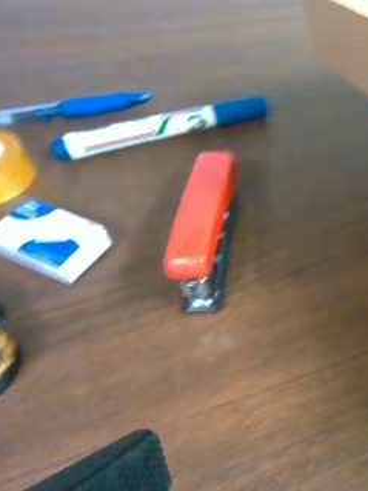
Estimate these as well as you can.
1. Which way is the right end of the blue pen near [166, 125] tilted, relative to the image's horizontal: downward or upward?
Up
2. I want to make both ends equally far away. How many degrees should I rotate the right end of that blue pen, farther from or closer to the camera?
Turn it 5° closer to the camera
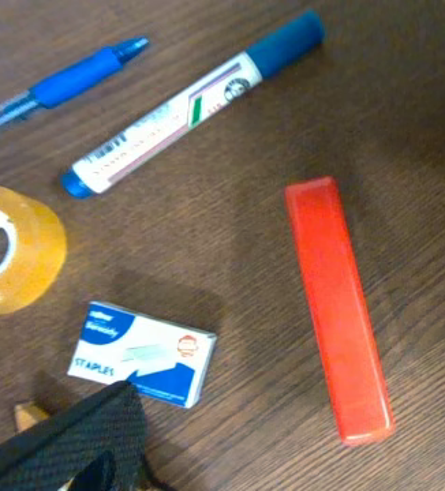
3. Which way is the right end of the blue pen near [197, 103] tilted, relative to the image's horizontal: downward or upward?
Up
